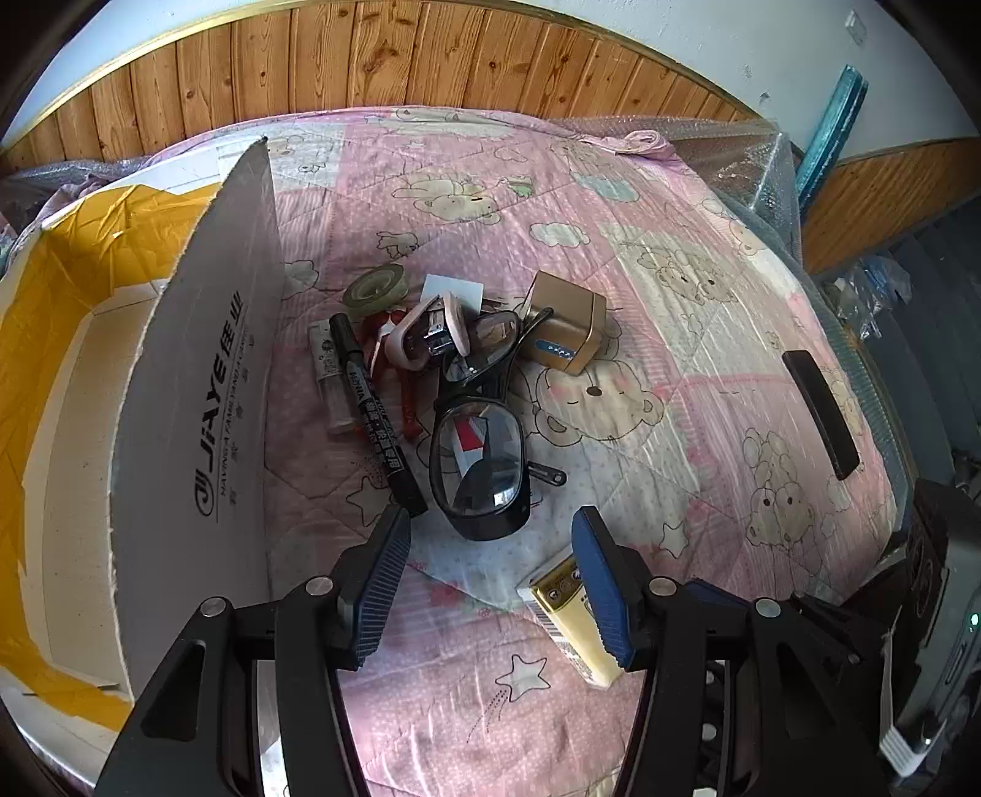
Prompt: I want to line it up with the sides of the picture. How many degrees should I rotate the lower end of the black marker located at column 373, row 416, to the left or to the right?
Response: Turn it to the left by 22°

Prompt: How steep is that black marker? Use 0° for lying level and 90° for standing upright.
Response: 0°

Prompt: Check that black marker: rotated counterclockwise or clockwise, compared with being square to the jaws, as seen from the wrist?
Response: Counterclockwise

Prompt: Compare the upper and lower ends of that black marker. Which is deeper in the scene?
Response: The upper end

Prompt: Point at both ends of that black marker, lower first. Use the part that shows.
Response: column 417, row 516 and column 335, row 314

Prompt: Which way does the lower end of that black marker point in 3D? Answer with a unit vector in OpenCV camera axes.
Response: (0.46, 0.81, -0.35)

